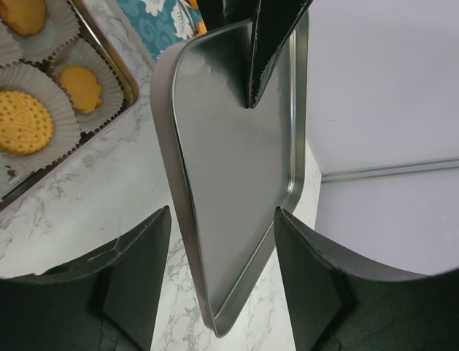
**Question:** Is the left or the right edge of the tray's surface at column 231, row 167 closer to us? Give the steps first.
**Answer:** Normal (right, down, forward): [0.89, 0.19, -0.42]
Result: Left.

